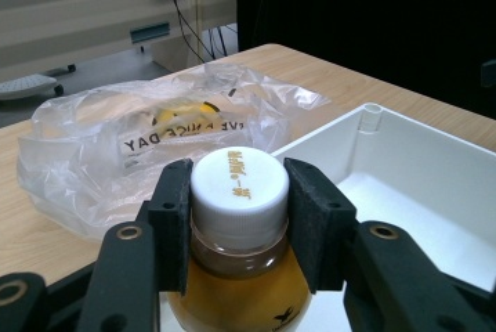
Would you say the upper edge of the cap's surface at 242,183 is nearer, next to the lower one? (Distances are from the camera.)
No.
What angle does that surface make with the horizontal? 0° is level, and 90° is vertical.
1 degree.
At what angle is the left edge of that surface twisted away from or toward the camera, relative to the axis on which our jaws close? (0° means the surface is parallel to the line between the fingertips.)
Away by 1 degree.
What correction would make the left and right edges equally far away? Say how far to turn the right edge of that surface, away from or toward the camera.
Turn it toward the camera by 5 degrees.
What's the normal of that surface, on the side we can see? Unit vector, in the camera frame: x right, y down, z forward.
x=0.07, y=-0.77, z=-0.64
